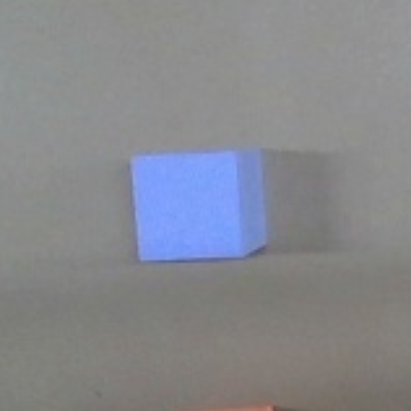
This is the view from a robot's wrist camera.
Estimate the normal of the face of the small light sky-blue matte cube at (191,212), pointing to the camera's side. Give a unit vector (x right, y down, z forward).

x=-0.31, y=0.09, z=-0.95

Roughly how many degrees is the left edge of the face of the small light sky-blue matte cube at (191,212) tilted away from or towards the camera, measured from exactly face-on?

Away from the camera by 19 degrees

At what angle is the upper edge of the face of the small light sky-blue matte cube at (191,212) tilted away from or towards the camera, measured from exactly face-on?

Towards the camera by 6 degrees

